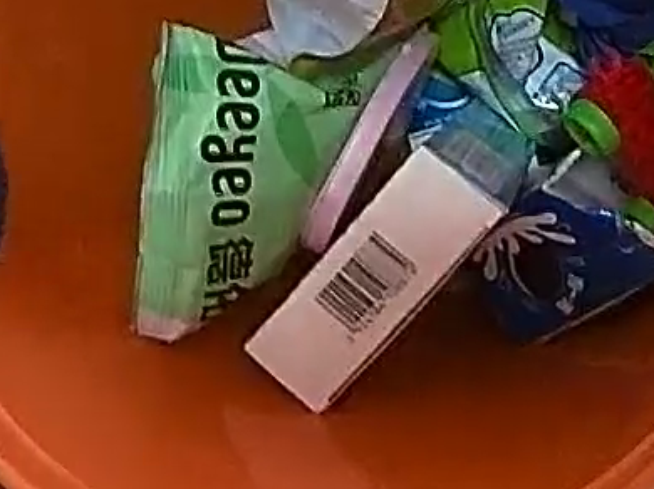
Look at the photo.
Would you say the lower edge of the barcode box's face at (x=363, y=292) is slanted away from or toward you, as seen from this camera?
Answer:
Away from me
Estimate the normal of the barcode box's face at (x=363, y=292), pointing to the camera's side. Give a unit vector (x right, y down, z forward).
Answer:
x=-0.31, y=0.22, z=-0.92
